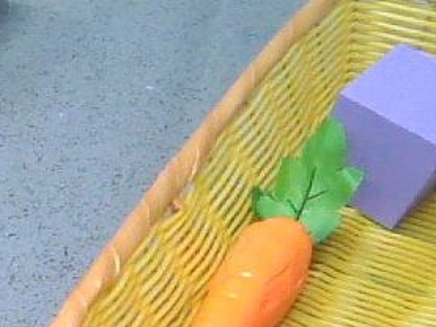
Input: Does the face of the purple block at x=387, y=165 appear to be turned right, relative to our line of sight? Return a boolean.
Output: False
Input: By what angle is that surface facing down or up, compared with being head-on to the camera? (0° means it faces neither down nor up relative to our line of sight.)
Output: 34° down.
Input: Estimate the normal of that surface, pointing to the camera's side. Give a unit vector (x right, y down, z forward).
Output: [-0.53, 0.51, -0.68]
